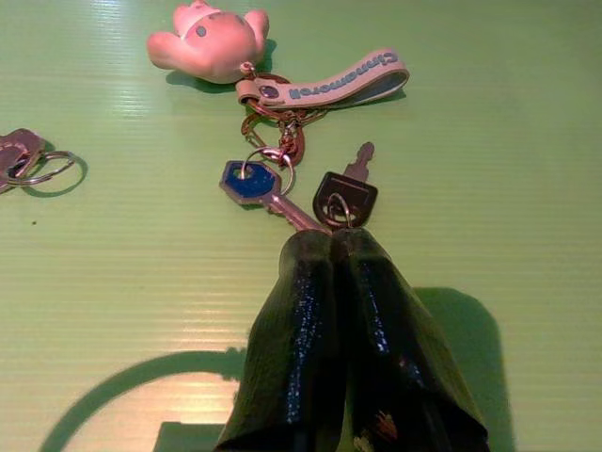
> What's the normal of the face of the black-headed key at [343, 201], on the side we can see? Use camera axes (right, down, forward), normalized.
(-0.01, -0.45, -0.89)
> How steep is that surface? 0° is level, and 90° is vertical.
4 deg.
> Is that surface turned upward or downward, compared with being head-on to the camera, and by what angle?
Upward by 30 deg.
